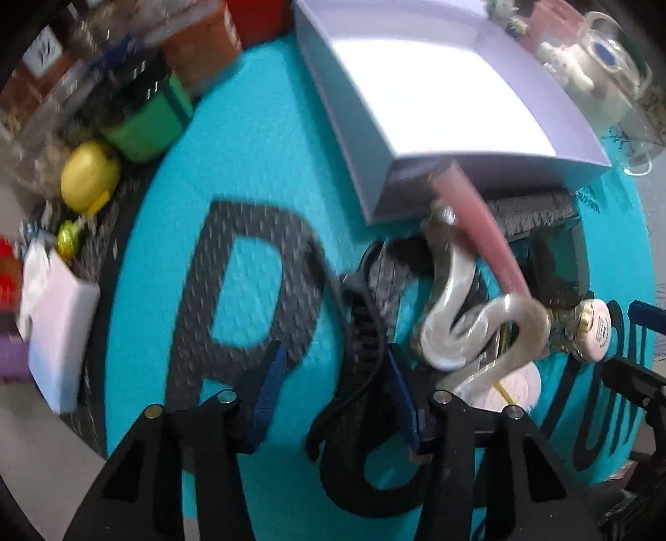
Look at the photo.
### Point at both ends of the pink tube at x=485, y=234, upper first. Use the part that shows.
x=440, y=171 and x=522, y=302

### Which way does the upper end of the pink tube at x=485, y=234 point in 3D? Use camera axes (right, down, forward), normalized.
(-0.70, -0.68, -0.21)

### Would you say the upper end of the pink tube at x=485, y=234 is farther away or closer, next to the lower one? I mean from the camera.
closer

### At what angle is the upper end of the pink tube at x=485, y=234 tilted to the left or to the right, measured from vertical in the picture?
32 deg left

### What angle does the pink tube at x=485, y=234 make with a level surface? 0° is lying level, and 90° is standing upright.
20 deg

